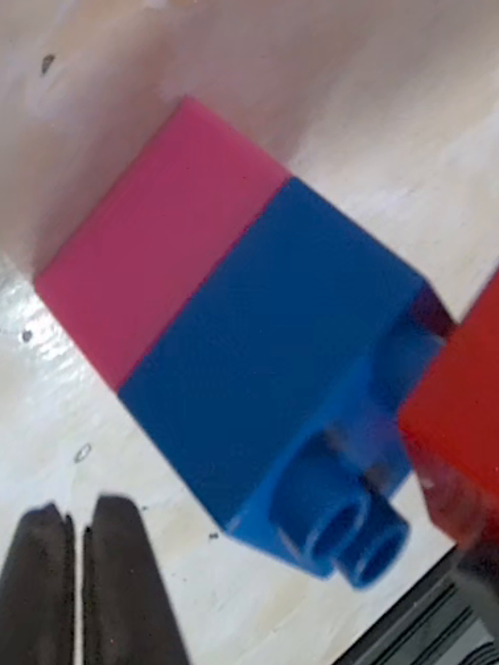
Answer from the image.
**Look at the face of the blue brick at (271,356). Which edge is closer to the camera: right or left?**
The right edge

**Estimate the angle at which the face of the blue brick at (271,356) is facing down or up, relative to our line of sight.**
Up by 15 degrees

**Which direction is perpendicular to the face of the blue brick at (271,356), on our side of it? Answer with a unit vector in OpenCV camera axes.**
(-0.35, -0.27, -0.90)

